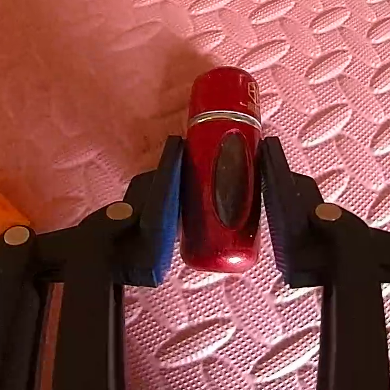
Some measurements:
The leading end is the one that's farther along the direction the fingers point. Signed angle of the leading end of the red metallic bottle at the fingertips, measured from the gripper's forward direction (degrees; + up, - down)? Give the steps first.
Ends: upper <222, 67>; lower <220, 272>
Axis, lower to upper (right, down, forward): [0.04, -0.98, 0.18]
Fingers: [0.07, -0.62, 0.78]
Result: 41

